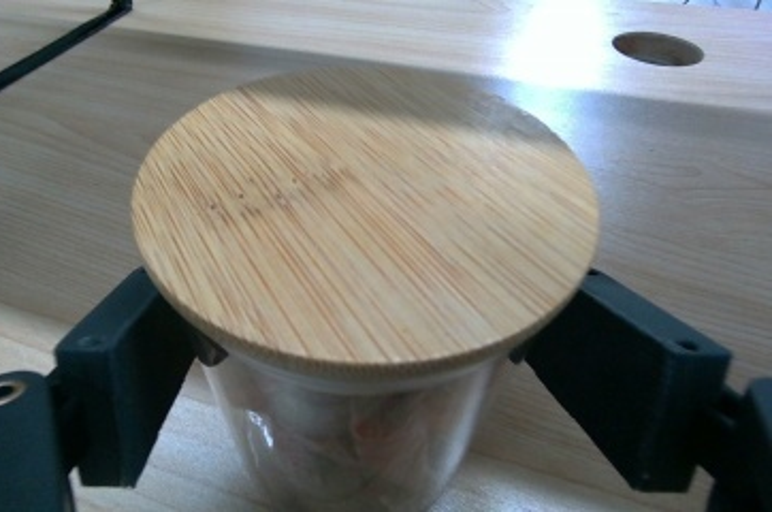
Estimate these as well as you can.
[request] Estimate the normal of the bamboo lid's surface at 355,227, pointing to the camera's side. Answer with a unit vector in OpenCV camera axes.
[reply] [0.09, -0.65, -0.75]
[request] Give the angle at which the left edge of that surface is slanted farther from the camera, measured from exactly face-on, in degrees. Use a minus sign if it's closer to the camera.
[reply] -3
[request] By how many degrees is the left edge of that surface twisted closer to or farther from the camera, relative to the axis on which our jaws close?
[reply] farther by 2°
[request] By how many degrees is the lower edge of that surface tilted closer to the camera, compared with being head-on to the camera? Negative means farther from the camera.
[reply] 44
